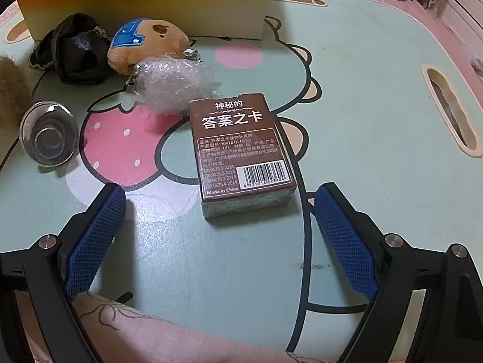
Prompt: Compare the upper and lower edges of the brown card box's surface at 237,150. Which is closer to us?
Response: Lower.

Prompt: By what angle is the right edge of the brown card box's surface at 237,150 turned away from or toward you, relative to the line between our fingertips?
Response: Toward by 2 degrees.

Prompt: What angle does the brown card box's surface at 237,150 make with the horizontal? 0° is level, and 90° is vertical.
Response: 2 degrees.

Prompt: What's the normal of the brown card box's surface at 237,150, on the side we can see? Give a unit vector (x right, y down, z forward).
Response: (0.04, -0.43, -0.90)

